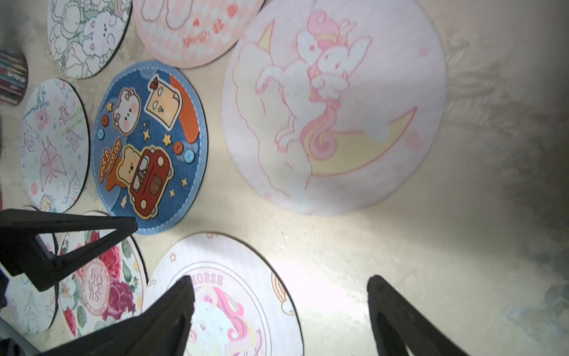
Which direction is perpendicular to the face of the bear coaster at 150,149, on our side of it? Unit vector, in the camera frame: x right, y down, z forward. (-0.31, 0.01, -0.95)
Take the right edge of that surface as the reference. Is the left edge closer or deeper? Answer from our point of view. deeper
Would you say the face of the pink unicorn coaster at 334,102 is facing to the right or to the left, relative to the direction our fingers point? left
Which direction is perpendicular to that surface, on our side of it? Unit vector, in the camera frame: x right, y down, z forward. (-0.31, 0.01, -0.95)
